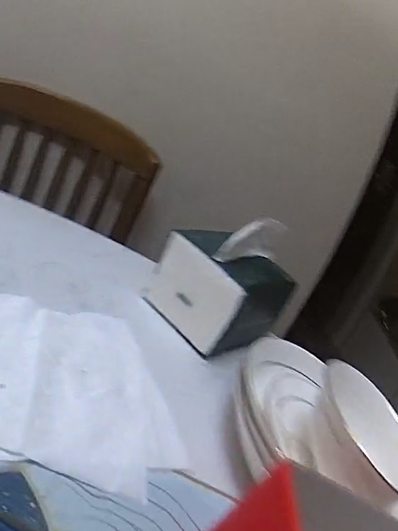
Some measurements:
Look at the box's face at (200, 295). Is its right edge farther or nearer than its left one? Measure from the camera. Nearer
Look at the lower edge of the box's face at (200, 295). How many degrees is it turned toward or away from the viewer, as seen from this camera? 6° away
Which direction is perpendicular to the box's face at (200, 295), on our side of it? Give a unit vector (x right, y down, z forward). (-0.49, 0.05, -0.87)
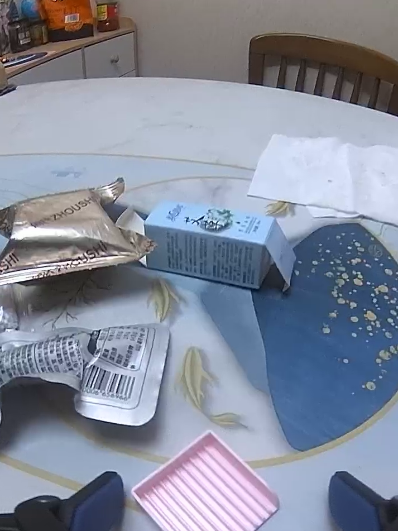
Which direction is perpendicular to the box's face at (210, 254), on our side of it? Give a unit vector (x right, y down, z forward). (-0.32, 0.53, -0.79)
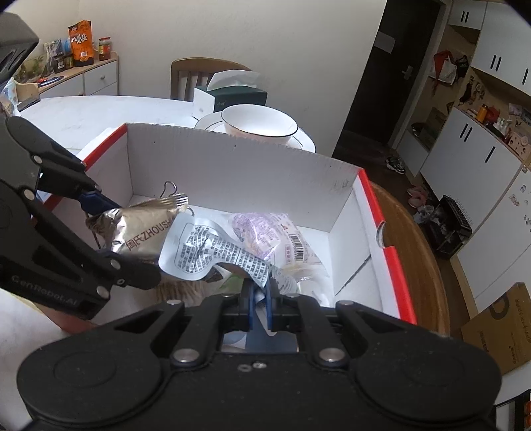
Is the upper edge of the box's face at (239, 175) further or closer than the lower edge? Closer
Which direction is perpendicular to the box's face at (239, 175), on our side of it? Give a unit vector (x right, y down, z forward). (-0.06, 0.65, -0.76)
